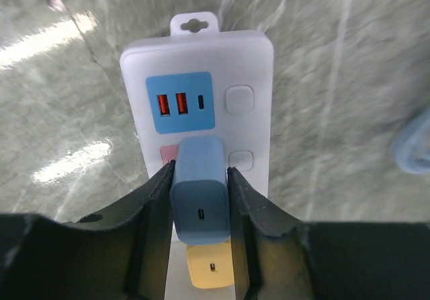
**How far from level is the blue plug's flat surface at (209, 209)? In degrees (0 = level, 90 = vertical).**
14°

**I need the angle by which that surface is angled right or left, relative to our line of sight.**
2° right

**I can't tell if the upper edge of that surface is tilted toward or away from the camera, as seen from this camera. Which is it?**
toward

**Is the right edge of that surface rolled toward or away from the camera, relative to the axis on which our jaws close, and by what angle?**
3° away

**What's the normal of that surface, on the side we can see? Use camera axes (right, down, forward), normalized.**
(0.04, 0.45, -0.89)

